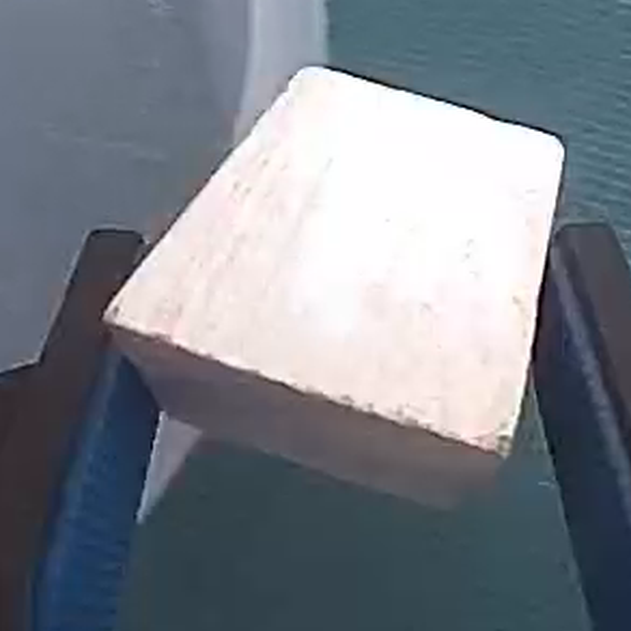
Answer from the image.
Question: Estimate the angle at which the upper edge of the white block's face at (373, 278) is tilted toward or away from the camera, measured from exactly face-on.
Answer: Away by 42°.

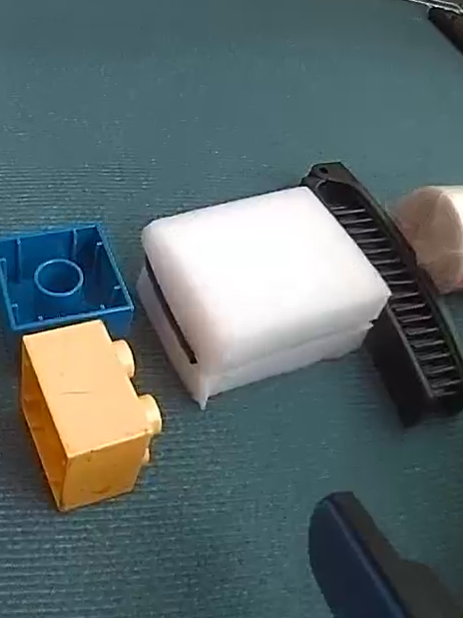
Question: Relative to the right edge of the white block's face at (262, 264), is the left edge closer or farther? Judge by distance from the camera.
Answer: Closer.

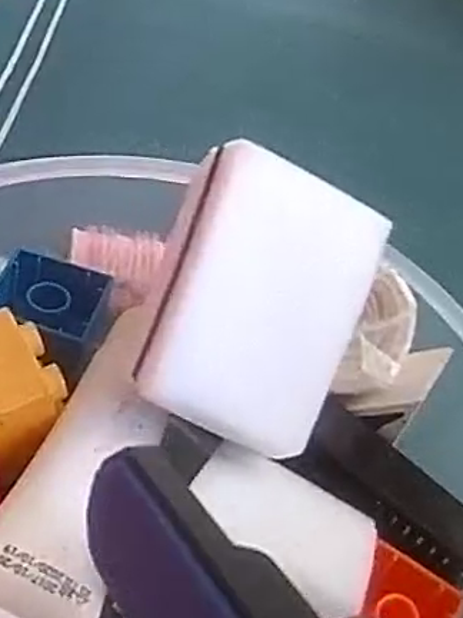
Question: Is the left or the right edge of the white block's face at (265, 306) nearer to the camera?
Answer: Left.

